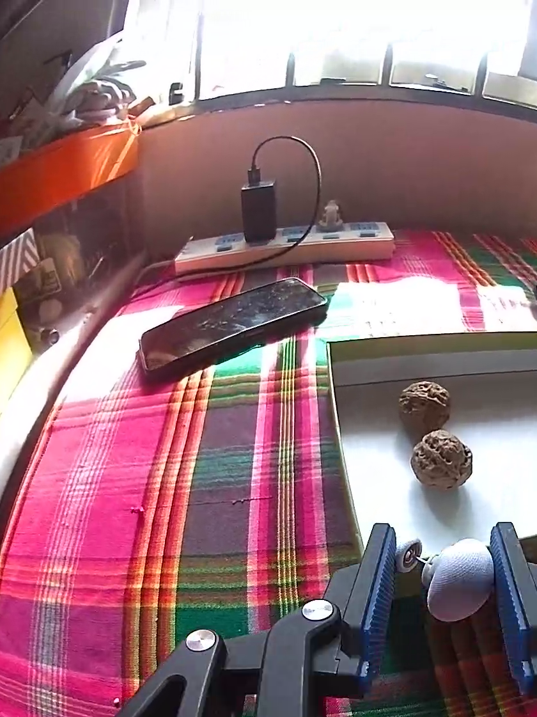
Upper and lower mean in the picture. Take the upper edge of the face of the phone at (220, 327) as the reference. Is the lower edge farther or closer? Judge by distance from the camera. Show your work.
Normal (right, down, forward): x=-0.17, y=-0.82, z=-0.55
Result: closer
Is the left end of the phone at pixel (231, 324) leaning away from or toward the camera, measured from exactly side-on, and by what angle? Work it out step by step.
Ends: left (140, 362); right (325, 293)
Axis, right to left (right, down, forward): x=-0.91, y=0.34, z=-0.22
Result: toward the camera by 10 degrees
